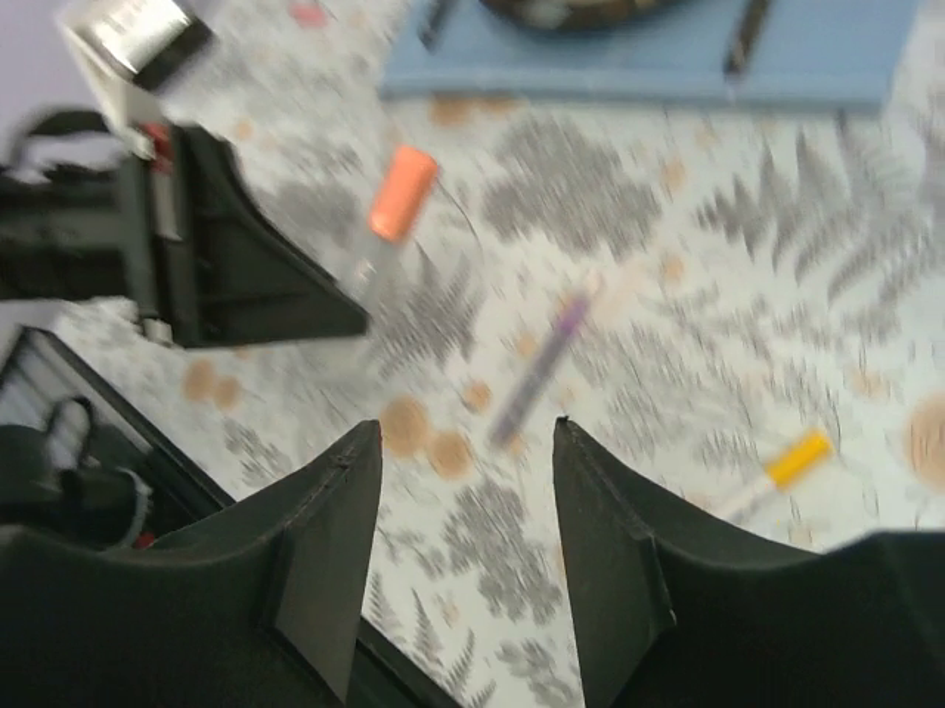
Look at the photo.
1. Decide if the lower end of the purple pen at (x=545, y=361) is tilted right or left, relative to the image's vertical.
left
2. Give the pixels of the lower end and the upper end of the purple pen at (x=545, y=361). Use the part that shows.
(x=494, y=446) and (x=596, y=275)
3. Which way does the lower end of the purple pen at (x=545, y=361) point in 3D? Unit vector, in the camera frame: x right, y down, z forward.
x=-0.51, y=0.86, z=0.01
